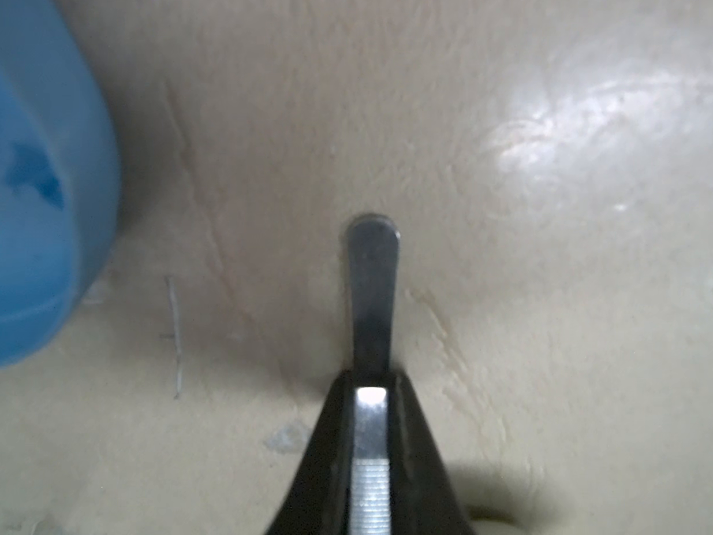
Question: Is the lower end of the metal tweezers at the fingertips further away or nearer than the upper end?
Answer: Further away.

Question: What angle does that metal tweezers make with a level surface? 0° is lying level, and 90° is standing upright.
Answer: 2 degrees.

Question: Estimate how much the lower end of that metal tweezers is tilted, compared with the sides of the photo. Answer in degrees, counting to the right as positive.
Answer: 1

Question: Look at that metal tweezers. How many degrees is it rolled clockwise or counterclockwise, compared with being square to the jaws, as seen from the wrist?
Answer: 1 degree counterclockwise.

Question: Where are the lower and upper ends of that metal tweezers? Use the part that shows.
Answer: x=374, y=375 and x=370, y=213

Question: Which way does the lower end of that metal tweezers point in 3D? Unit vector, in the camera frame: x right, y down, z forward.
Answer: [0.04, 0.76, 0.65]

